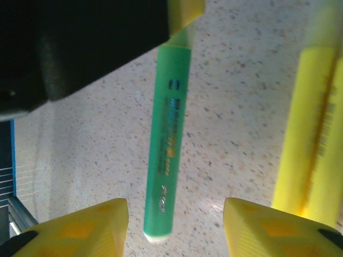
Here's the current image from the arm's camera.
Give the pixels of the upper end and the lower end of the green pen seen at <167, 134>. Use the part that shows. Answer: <177, 28> and <157, 241>
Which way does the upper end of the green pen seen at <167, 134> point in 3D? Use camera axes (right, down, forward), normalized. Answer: (0.10, -0.98, -0.16)
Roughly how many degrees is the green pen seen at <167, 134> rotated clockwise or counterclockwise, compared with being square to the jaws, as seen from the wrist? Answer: 6° clockwise
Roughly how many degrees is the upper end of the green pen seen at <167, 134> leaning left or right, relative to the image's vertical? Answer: 5° right
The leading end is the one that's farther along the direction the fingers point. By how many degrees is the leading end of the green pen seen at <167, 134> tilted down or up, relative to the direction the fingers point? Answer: 74° up
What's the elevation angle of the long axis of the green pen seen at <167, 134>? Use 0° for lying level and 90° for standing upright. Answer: 0°
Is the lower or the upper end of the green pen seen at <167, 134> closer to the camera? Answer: upper
